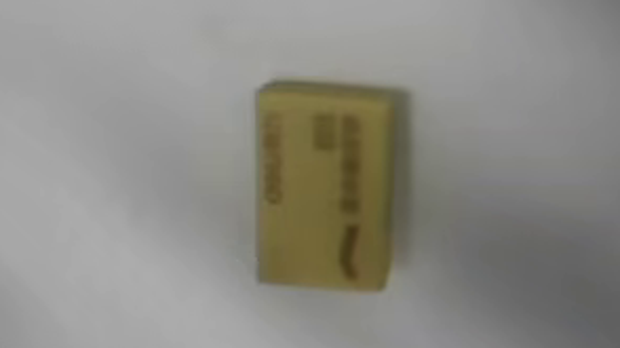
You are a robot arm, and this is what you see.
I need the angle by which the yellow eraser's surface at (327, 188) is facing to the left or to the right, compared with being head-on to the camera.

11 degrees to the left

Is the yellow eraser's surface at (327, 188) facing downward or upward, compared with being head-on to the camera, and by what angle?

15 degrees downward

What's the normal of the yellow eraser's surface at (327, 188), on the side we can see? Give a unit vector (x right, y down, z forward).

x=-0.21, y=0.24, z=-0.95

